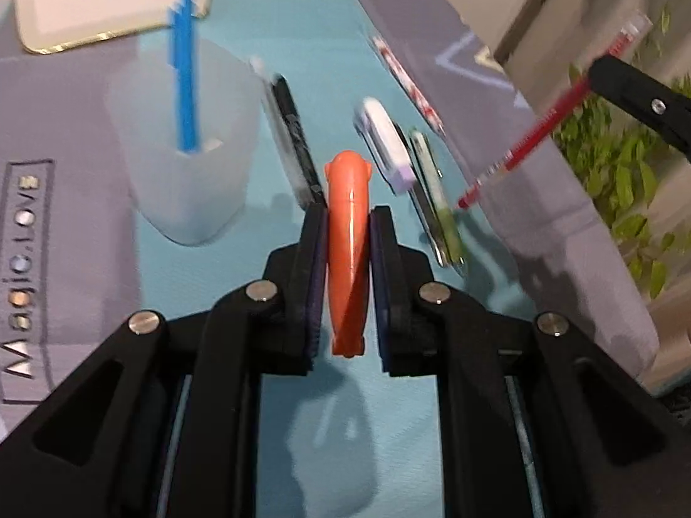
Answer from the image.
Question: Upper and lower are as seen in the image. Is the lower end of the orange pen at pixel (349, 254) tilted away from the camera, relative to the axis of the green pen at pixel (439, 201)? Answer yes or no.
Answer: Yes.

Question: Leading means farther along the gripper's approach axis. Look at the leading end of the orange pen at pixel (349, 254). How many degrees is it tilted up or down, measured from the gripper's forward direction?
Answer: Up by 46 degrees.

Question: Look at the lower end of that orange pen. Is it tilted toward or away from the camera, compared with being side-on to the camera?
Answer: Toward the camera.

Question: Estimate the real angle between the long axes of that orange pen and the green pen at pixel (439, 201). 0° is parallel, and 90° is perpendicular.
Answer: 15 degrees.

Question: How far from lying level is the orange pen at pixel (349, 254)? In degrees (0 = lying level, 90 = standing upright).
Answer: 14 degrees.

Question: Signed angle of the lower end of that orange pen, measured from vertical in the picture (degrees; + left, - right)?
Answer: -1

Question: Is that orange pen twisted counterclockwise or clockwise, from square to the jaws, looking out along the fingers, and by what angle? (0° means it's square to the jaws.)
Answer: Counterclockwise by 1 degree.

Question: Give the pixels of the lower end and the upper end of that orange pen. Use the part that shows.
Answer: (351, 357) and (347, 151)

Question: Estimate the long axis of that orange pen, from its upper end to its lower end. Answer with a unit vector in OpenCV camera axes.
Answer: x=0.01, y=0.99, z=-0.14

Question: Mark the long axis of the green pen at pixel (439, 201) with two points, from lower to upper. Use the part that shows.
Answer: (464, 275) and (414, 128)

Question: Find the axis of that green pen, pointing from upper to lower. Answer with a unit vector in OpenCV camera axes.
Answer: x=0.17, y=0.93, z=-0.33

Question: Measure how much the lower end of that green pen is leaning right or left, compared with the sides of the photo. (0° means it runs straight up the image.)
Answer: Right by 19 degrees.

